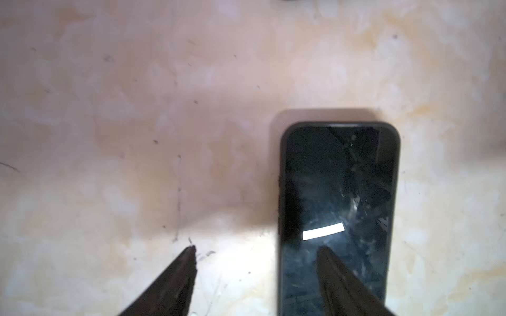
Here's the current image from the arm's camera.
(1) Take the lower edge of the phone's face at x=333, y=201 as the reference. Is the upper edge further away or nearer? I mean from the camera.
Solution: Nearer
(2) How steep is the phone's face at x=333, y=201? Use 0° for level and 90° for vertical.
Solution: 3°
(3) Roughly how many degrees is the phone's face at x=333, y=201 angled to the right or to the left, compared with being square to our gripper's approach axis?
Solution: Right by 2°
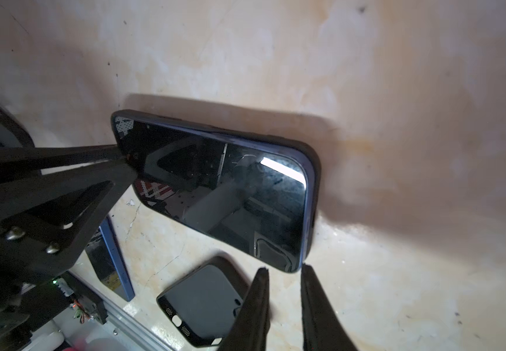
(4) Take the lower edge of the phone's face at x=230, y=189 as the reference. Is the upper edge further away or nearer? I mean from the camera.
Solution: Nearer
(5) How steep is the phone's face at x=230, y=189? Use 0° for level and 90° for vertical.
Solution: 1°
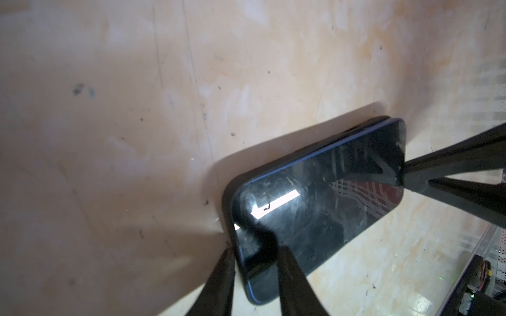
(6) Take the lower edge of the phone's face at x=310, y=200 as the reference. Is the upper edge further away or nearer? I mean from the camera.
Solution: Nearer
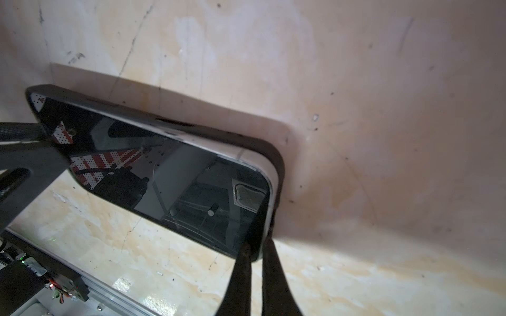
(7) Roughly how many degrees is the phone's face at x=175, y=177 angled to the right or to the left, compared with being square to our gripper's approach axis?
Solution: Left by 18°
